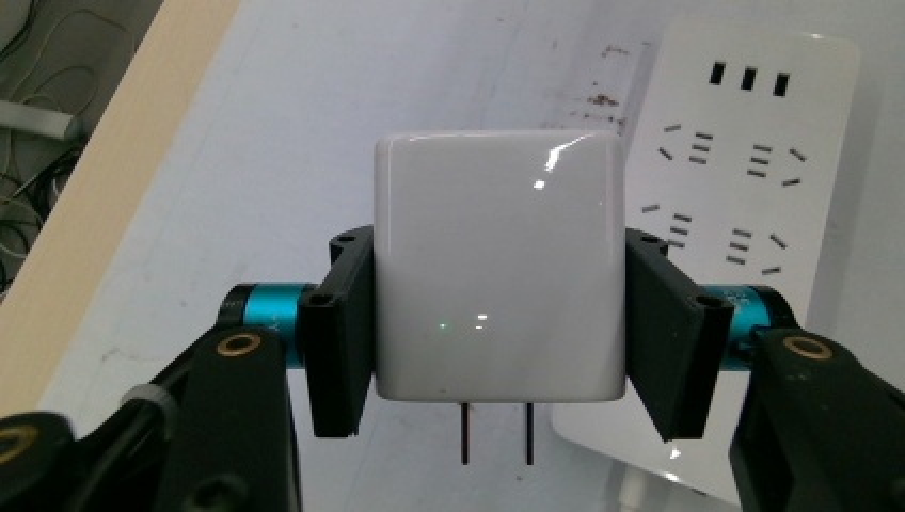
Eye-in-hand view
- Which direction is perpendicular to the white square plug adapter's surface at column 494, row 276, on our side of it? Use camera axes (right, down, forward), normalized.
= x=-0.06, y=0.01, z=-1.00
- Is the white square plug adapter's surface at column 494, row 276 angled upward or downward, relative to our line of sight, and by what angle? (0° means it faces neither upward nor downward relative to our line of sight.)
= 3 degrees down
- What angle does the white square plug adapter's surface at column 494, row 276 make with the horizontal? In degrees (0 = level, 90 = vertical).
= 17 degrees
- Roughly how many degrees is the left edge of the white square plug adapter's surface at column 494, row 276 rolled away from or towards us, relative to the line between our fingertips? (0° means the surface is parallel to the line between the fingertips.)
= 3 degrees away
